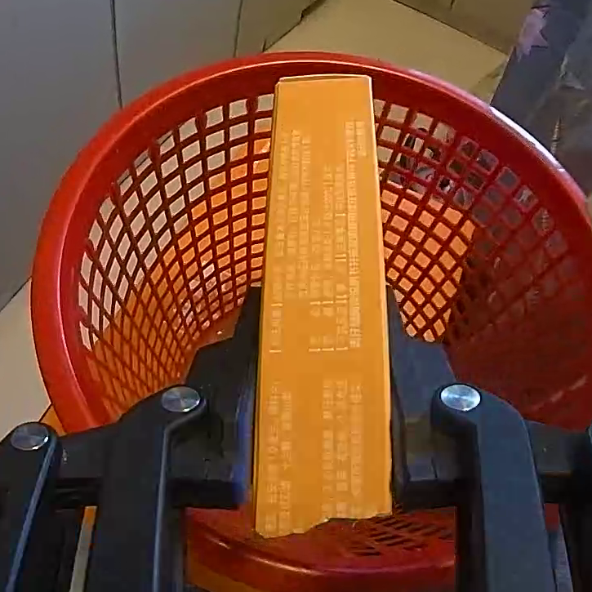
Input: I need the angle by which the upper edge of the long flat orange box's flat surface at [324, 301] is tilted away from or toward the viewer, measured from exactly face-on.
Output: 18 deg away
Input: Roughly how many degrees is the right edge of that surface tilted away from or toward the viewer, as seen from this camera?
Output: 2 deg toward
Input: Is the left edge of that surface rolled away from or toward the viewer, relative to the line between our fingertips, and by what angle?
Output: 3 deg away
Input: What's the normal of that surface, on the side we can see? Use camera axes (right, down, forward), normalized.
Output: (-0.08, -0.32, -0.94)
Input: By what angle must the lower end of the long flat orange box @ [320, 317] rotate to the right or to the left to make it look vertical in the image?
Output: turn it 1 deg right
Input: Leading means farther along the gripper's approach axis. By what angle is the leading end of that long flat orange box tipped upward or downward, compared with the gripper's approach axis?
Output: 41 deg up
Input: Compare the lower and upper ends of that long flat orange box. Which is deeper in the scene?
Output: upper
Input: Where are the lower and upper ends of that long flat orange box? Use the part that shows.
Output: [315, 556] and [325, 74]
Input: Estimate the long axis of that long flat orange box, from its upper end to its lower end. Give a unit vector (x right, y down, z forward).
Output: (-0.04, 0.94, -0.32)
